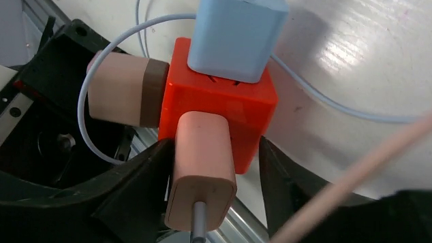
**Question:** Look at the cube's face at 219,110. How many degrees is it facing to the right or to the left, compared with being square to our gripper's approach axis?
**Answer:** Right by 1°

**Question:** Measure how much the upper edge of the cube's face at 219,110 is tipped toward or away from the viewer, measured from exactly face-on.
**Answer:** Toward by 32°

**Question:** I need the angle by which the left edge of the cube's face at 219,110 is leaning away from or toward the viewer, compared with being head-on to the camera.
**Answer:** Away by 1°

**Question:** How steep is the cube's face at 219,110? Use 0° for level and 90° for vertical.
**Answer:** 43°

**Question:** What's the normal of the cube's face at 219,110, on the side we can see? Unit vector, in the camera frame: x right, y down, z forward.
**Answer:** x=-0.02, y=0.56, z=-0.83

